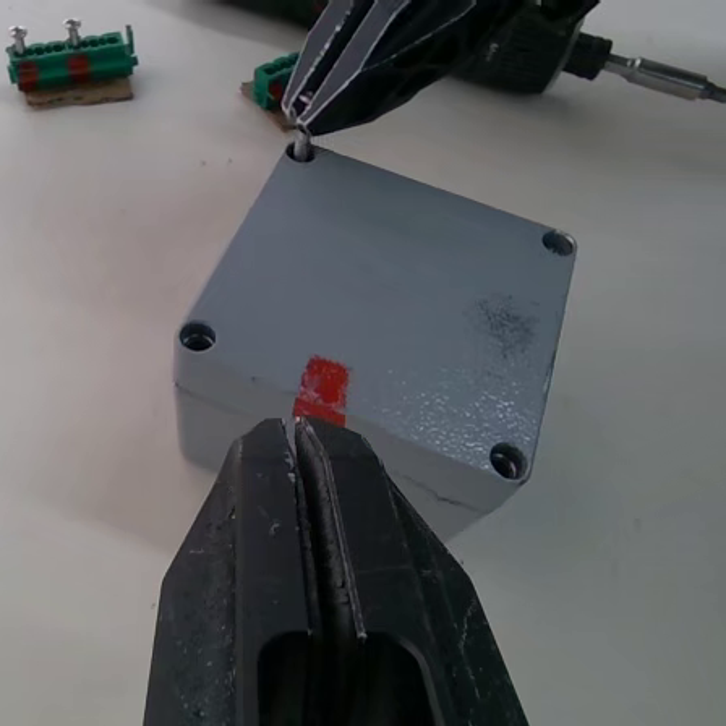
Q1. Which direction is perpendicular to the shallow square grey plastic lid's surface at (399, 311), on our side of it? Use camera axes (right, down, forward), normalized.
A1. (0.22, -0.52, -0.83)

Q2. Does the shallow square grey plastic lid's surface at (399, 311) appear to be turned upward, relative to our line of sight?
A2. Yes

